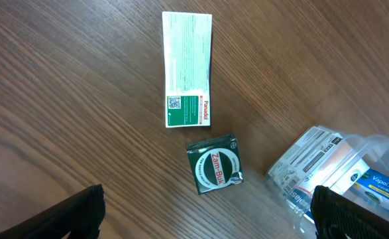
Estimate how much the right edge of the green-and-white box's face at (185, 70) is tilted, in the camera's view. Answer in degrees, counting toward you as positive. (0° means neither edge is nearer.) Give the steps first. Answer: Normal (right, down, forward): [0.14, 0.22, -0.96]
Result: -6
